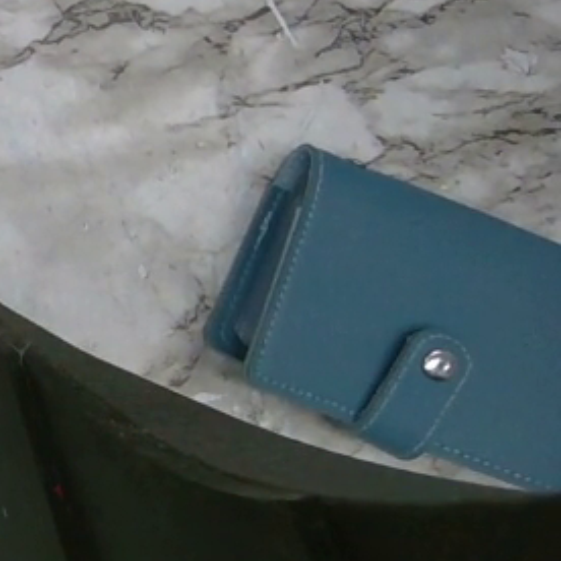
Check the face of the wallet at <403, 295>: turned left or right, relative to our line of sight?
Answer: Right.
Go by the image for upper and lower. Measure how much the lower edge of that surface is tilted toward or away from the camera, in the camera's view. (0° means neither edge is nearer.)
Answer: Away from the camera by 4°.
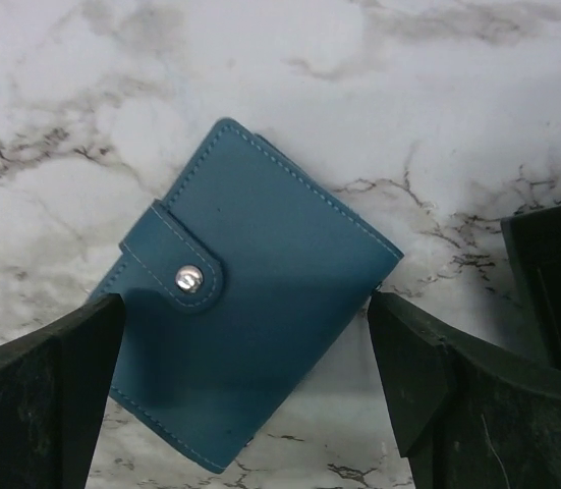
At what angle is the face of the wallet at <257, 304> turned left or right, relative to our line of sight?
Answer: Left by 5°.
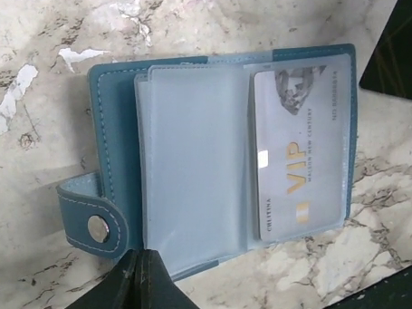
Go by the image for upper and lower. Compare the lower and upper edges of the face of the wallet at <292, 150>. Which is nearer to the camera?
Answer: The upper edge.
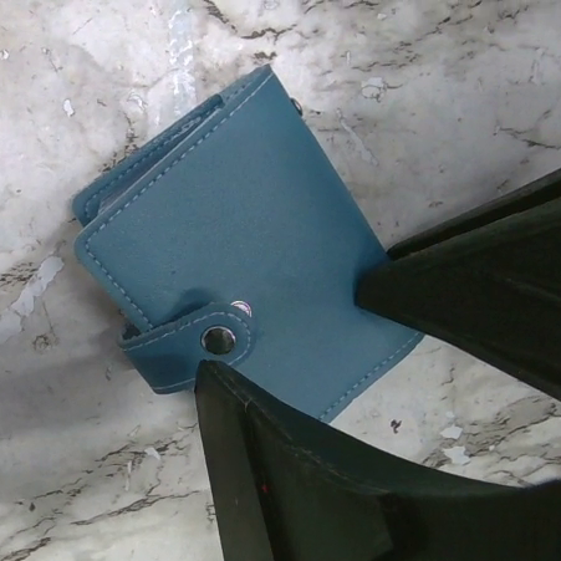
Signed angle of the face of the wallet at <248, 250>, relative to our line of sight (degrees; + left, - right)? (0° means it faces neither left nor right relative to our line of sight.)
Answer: -26
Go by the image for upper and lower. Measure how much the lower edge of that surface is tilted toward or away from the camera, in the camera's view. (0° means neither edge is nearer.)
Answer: Away from the camera by 11°.
